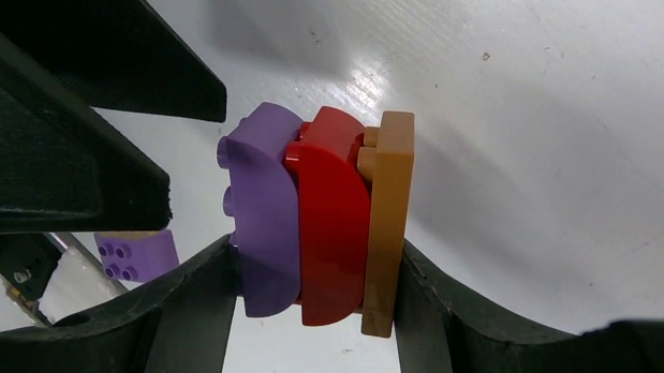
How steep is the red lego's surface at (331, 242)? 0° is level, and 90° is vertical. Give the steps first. Normal (right, down, forward): (-0.16, 0.46, -0.87)
Up: (-0.38, 0.32, -0.87)
Result: 15°.
